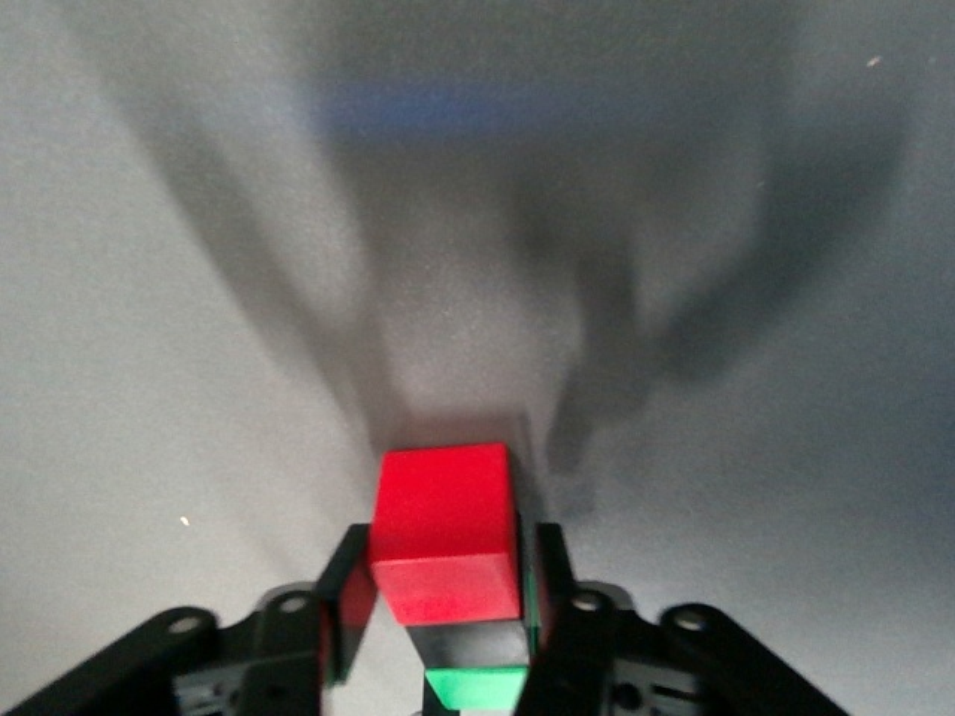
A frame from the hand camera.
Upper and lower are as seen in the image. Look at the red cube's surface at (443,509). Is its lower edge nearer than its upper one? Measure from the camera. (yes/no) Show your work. Normal (right, down, forward): x=-0.15, y=-0.66, z=-0.73
Result: yes
